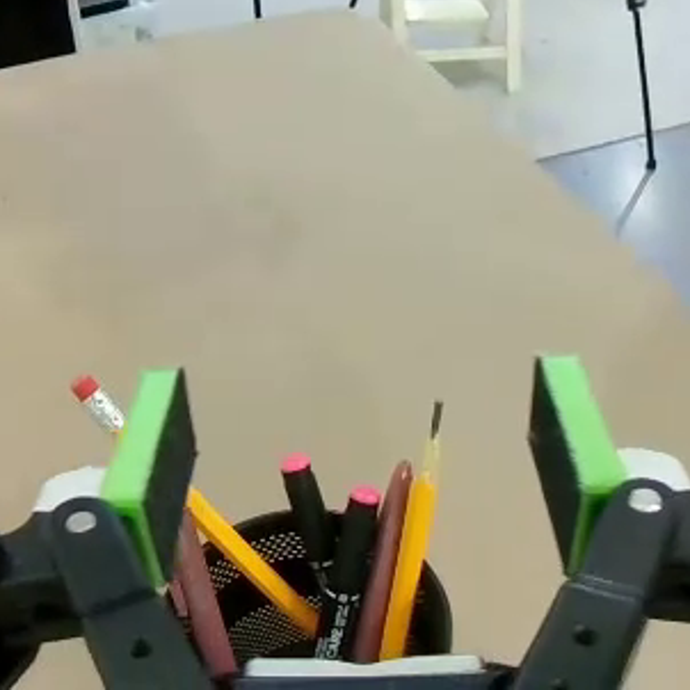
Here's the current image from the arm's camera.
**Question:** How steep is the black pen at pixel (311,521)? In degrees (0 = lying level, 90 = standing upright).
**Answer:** 60°

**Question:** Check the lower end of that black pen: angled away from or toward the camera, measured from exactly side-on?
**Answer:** away from the camera

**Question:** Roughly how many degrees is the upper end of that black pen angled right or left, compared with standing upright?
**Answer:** 7° left

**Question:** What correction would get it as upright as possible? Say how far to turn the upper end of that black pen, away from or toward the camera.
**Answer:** turn it 30° toward the camera

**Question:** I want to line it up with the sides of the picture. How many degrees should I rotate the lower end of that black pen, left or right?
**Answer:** turn it 14° left

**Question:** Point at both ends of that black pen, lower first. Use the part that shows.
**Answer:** (328,587) and (294,455)

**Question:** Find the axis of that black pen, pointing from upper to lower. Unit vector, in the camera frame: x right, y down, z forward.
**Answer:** x=0.20, y=0.95, z=0.26

